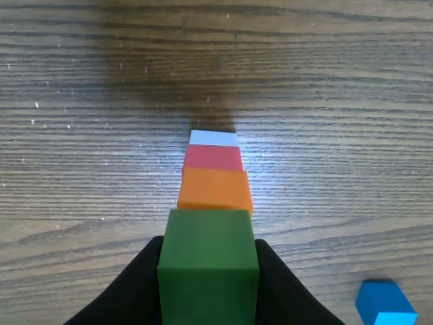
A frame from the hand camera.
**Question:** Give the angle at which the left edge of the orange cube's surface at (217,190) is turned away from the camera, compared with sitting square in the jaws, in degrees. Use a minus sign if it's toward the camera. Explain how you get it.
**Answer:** Normal (right, down, forward): (0.07, -0.87, -0.50)
Line between the fingertips: (1.00, 0.00, -0.05)
Result: -5

